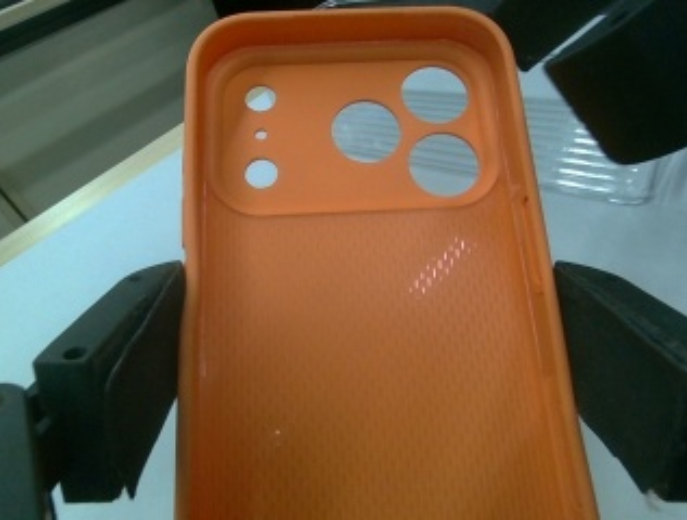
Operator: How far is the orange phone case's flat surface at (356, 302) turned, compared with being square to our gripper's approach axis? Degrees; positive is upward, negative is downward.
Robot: 33
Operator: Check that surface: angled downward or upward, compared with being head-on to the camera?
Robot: up
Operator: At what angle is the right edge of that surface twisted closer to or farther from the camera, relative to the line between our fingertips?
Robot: 0°
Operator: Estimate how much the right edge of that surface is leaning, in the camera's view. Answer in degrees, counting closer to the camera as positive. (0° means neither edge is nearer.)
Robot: -5
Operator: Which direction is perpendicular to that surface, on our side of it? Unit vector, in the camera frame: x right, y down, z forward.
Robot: x=0.05, y=-0.26, z=-0.96
